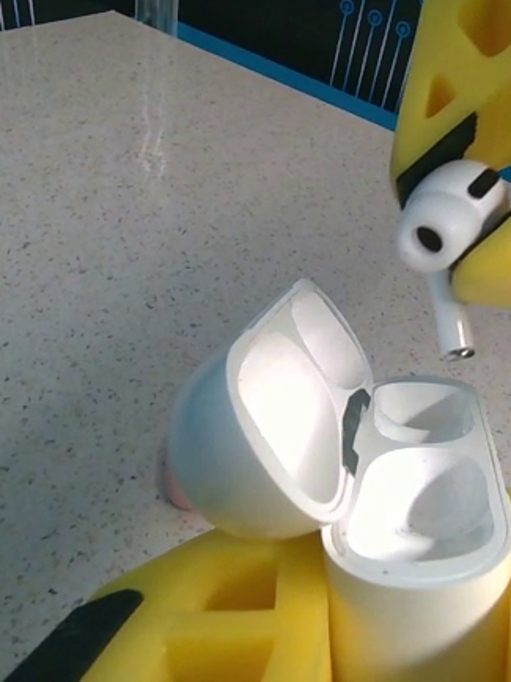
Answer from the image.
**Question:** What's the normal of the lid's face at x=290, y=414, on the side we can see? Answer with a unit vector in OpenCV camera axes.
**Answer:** [0.79, -0.49, -0.36]

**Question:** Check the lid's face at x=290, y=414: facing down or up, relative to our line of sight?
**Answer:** Up.

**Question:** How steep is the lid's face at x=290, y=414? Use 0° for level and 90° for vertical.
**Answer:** 47 degrees.

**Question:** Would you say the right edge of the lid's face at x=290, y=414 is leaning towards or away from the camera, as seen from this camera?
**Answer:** Away.

